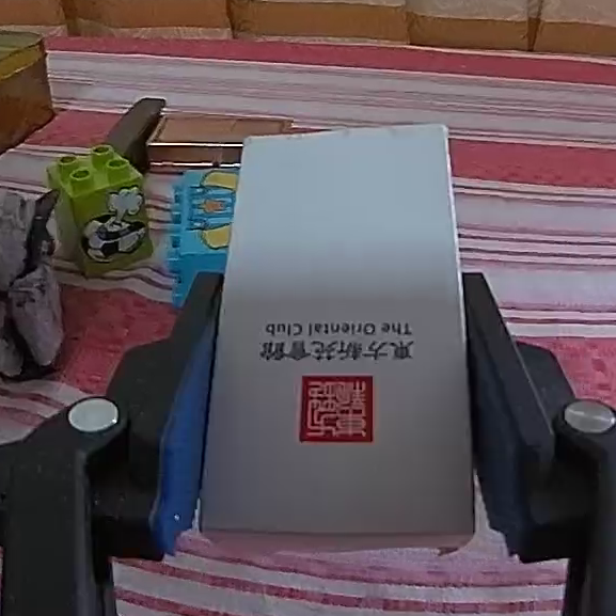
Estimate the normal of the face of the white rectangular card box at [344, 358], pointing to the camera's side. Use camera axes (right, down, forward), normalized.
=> x=-0.13, y=-0.42, z=-0.90
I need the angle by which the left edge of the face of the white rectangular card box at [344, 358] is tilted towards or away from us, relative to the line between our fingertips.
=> away by 5°
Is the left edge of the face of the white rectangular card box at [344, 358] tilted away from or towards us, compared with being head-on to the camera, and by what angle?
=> away by 5°
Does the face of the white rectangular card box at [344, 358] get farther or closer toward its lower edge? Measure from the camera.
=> closer
